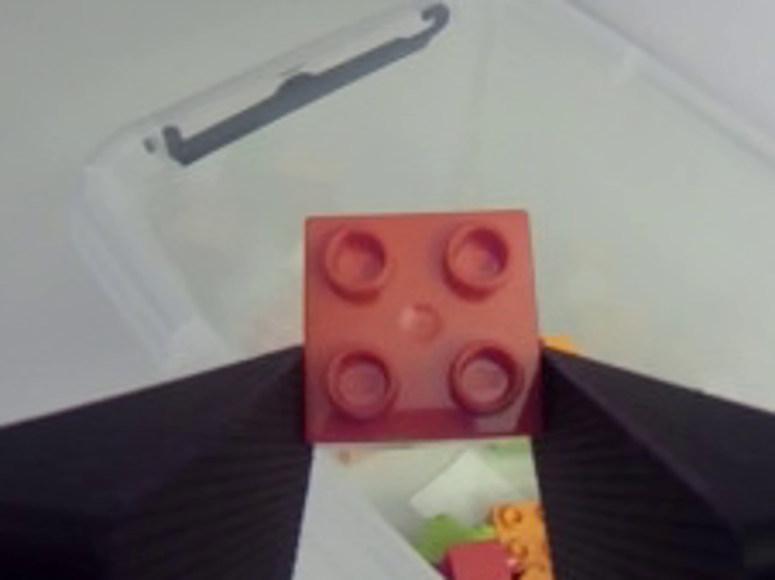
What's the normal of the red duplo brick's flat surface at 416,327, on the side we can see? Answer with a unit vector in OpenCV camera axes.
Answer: x=-0.05, y=-0.21, z=-0.98
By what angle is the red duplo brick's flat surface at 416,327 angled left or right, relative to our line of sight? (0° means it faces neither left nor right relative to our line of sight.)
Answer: 1 deg left.
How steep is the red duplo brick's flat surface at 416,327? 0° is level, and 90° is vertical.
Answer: 24 deg.
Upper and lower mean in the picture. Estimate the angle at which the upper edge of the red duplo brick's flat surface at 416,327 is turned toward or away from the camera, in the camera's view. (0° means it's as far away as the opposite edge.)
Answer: 10 deg away.
